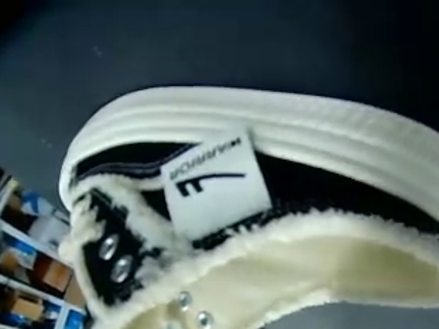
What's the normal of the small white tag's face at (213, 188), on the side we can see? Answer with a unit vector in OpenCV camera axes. x=-0.38, y=-0.41, z=-0.83
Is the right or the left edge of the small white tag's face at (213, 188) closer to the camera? right
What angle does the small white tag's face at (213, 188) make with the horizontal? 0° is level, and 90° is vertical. 72°
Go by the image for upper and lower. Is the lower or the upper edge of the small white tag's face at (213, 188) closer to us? lower
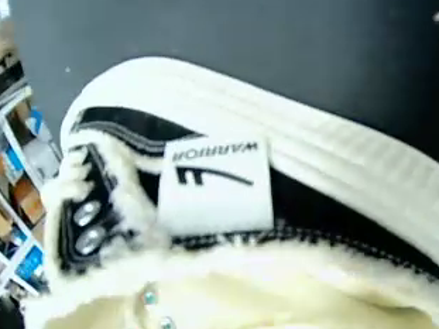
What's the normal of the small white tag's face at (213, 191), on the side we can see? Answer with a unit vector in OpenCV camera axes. x=-0.21, y=-0.49, z=-0.84
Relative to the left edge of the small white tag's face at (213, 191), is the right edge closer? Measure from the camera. yes
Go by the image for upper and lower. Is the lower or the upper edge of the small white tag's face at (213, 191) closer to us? lower
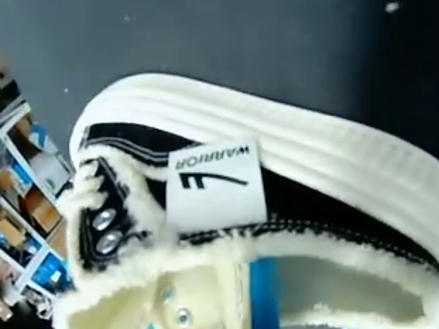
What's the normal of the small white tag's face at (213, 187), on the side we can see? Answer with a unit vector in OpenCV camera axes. x=-0.30, y=-0.46, z=-0.84
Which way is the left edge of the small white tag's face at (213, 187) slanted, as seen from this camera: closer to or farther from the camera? farther
